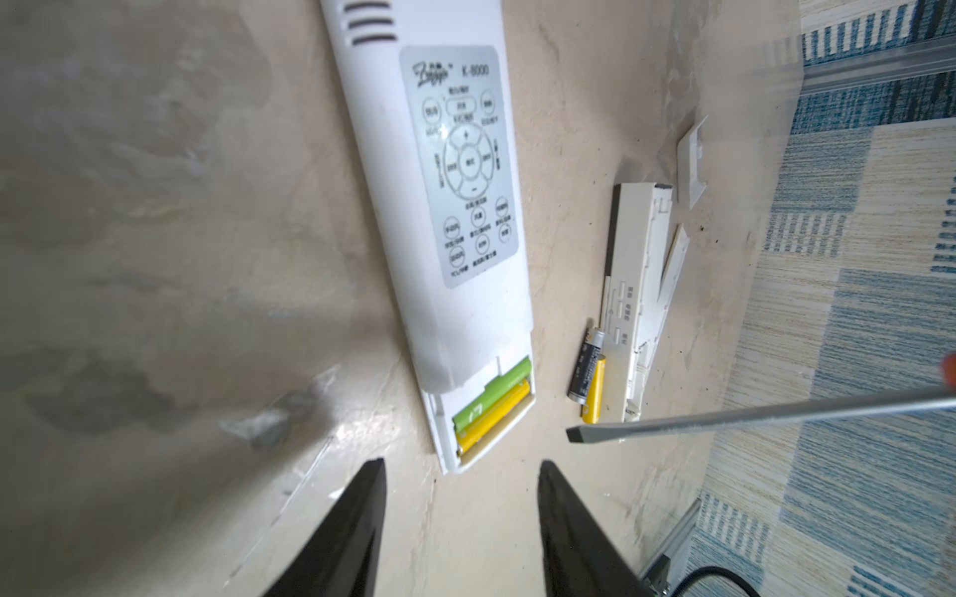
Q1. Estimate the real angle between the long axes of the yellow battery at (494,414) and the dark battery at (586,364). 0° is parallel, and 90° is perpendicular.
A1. 53 deg.

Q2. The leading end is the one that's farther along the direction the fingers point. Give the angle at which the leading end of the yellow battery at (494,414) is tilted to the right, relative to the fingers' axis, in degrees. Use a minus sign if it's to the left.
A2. 48

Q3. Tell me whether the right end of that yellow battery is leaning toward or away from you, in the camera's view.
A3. Away from me.

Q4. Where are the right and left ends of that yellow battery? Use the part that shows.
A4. (530,383) and (456,447)

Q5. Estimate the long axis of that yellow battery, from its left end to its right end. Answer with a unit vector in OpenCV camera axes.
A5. x=0.69, y=-0.36, z=0.63

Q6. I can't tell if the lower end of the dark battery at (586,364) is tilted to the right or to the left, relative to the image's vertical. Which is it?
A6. To the left.

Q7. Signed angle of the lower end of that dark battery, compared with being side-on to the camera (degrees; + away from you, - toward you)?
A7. 0

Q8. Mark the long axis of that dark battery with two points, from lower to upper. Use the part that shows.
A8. (575,401) and (597,328)

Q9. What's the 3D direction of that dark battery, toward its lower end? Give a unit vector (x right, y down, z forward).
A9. x=-0.34, y=0.94, z=-0.07

